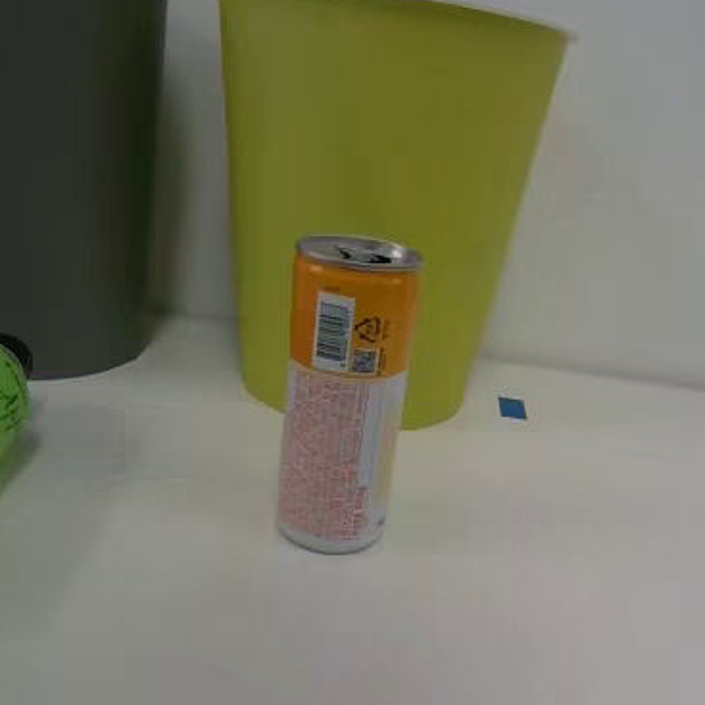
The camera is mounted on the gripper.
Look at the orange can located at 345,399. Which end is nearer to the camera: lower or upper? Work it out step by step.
Ends: upper 363,237; lower 327,552
Axis, lower to upper (right, down, forward): x=0.11, y=-0.93, z=-0.34
Result: The upper end
